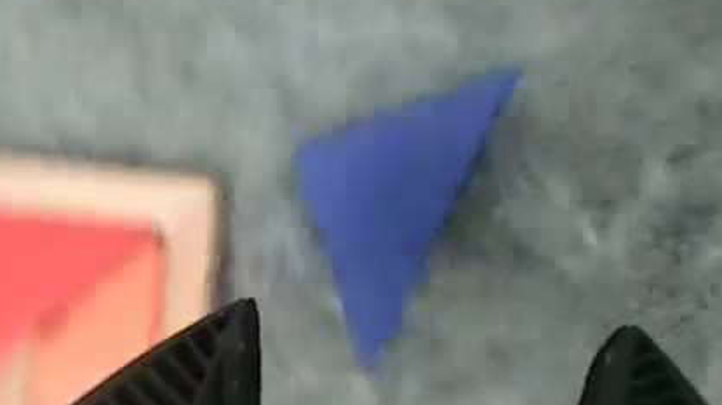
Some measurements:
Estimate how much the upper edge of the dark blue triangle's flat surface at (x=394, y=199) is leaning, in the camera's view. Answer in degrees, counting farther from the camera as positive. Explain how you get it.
Normal (right, down, forward): (-0.08, -0.01, -1.00)
Result: 1

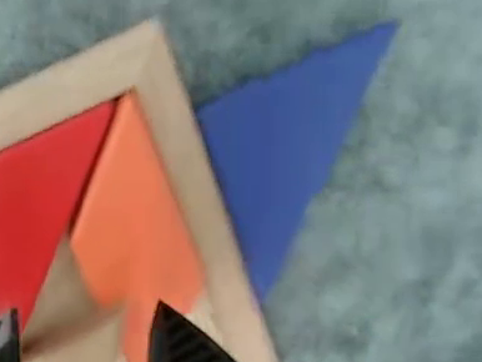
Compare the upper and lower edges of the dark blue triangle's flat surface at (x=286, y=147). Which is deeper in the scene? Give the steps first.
Normal (right, down, forward): (0.24, 0.35, -0.91)
Result: lower

